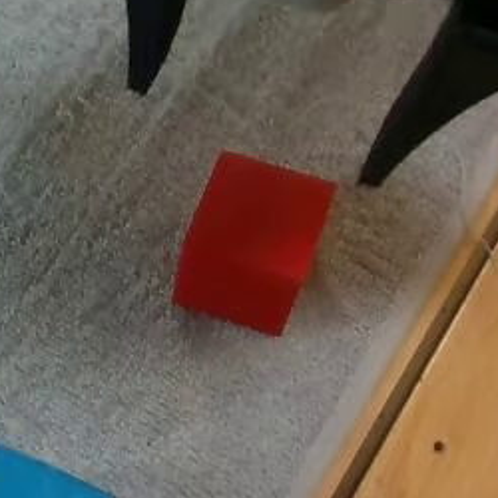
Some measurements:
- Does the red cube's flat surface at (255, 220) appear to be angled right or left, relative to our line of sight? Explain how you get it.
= Normal (right, down, forward): (0.13, -0.49, -0.86)
Result: right
